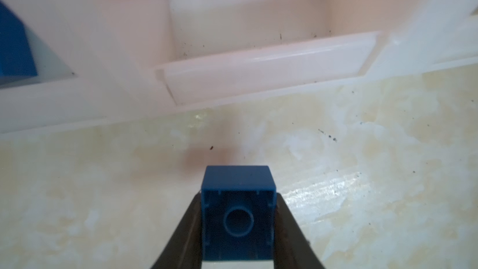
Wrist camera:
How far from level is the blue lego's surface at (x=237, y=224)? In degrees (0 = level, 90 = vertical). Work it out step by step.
Normal (right, down, forward): (0.01, 0.17, -0.99)
Up: (0.04, 0.27, -0.96)
Result: 7 degrees
